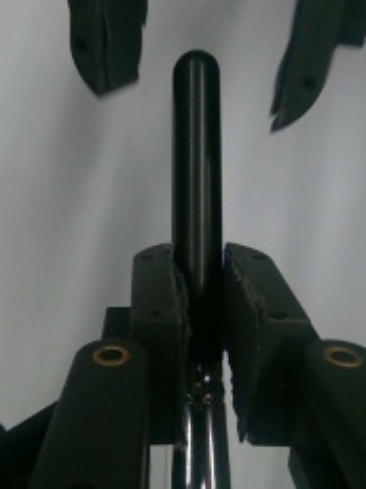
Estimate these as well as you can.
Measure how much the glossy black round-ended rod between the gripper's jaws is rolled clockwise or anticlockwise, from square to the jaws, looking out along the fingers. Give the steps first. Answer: Ends: upper (191, 51); lower (204, 360)
Axis, lower to upper (right, down, forward): [-0.04, -0.99, 0.10]
Fingers: [-0.05, -0.28, 0.96]
Result: Anticlockwise by 2°.
